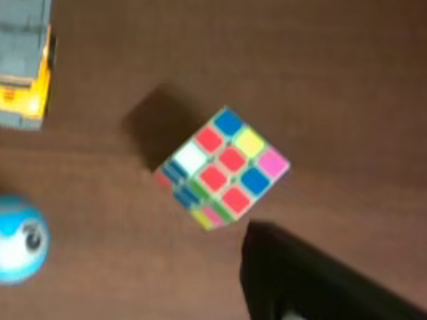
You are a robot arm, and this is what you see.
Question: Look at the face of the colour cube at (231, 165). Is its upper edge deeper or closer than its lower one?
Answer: deeper

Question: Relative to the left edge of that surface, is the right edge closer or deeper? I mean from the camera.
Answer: deeper

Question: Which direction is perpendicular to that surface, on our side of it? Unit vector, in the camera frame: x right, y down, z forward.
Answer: (0.34, -0.26, -0.91)

